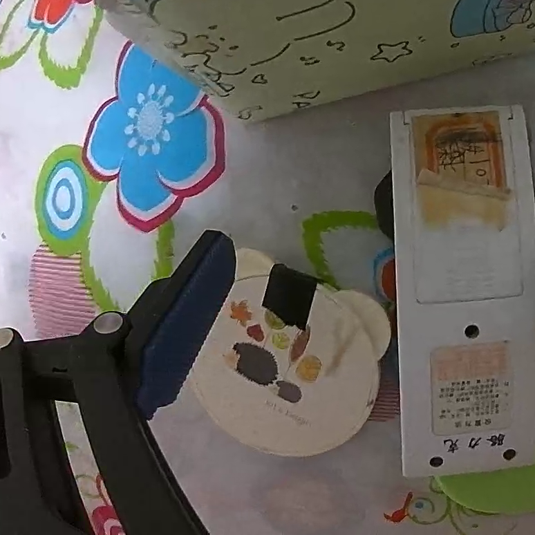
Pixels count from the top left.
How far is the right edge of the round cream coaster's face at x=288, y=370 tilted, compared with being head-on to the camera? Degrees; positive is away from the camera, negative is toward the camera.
-19

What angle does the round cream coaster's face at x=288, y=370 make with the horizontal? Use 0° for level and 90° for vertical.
1 deg

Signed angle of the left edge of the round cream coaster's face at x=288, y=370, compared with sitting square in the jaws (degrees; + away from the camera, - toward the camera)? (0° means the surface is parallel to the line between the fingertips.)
6

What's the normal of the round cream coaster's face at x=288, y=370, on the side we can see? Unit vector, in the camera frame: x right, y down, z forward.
x=-0.36, y=0.03, z=-0.93

